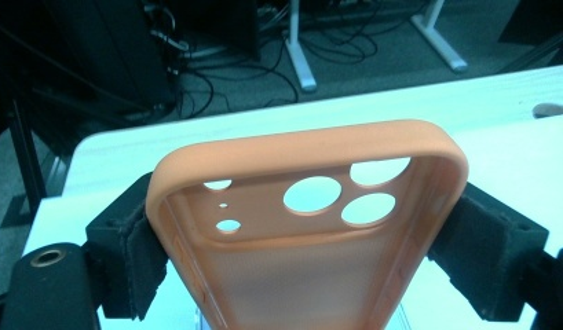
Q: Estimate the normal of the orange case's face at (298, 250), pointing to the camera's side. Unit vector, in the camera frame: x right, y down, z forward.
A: (0.08, 0.61, -0.79)
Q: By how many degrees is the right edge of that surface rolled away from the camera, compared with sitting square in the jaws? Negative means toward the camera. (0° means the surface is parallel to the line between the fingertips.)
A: 3
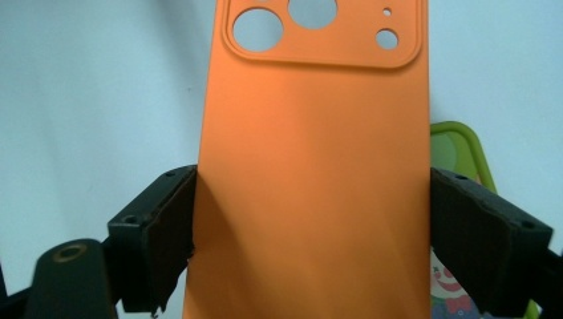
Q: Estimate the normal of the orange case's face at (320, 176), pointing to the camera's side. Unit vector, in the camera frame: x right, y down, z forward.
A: (-0.02, -0.11, -0.99)
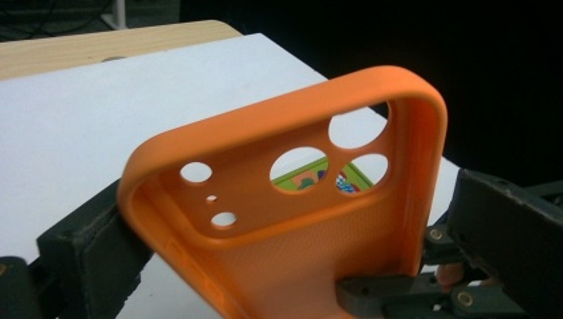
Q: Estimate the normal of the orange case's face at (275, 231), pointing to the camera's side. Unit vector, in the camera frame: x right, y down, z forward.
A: (0.16, 0.56, -0.81)
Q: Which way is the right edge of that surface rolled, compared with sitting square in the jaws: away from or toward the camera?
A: away from the camera
